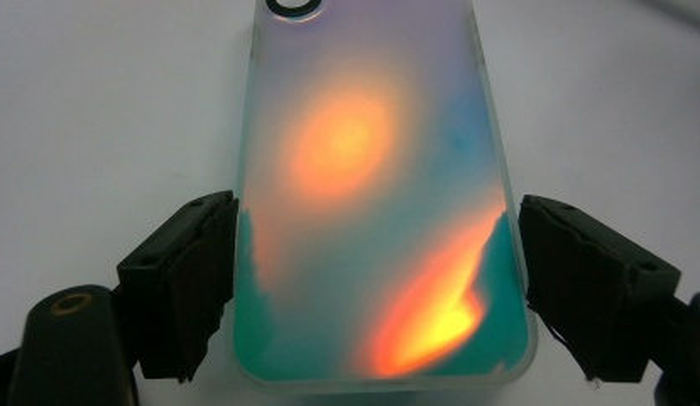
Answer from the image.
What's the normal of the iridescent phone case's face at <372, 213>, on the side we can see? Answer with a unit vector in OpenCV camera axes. x=-0.01, y=-0.35, z=-0.94
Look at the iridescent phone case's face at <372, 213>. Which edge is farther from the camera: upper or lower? Upper
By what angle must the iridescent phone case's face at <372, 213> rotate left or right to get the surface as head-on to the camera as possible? Turn it 3° left
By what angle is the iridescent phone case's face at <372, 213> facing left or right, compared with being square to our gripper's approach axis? 2° left
